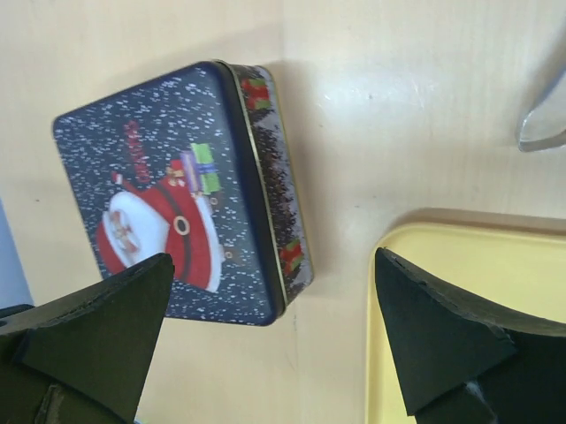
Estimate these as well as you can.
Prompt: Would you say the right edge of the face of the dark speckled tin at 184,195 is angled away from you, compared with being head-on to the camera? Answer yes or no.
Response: no

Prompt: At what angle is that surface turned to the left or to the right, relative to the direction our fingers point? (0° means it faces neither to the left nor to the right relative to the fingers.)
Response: 29 degrees to the left

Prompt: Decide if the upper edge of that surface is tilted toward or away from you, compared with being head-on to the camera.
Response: toward me

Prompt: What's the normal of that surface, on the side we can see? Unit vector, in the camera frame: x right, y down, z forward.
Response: x=-0.44, y=0.28, z=-0.85

